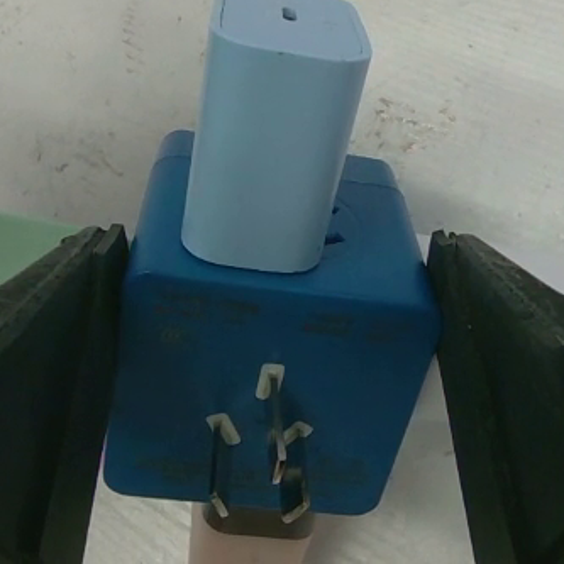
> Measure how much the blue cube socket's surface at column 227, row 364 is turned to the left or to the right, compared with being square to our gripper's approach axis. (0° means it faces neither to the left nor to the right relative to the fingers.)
1 deg right
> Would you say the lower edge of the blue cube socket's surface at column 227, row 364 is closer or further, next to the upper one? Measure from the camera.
further
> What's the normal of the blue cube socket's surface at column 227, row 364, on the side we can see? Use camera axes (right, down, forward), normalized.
x=0.01, y=0.54, z=-0.84
